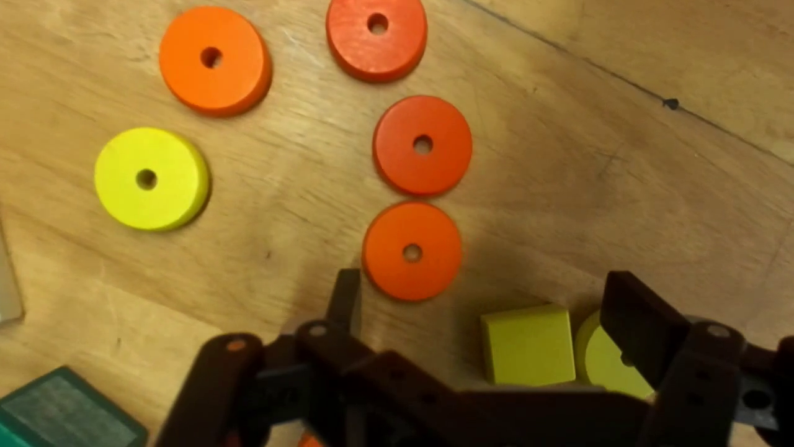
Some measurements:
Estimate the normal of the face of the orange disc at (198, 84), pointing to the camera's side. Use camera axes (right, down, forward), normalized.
(0.08, 0.03, -1.00)

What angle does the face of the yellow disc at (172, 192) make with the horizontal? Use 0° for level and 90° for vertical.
0°

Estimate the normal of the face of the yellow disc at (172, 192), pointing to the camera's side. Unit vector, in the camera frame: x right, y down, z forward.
(0.08, 0.04, -1.00)

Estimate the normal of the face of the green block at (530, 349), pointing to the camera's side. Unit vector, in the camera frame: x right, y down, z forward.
(0.03, 0.02, -1.00)

